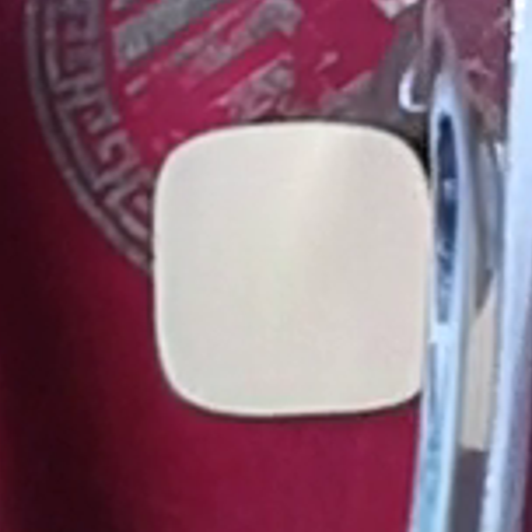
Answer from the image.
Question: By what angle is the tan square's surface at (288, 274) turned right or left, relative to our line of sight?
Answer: right by 6 degrees

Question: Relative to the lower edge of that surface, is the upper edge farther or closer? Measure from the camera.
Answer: farther

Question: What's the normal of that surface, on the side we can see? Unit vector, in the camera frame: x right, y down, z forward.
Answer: [0.09, -0.18, -0.98]

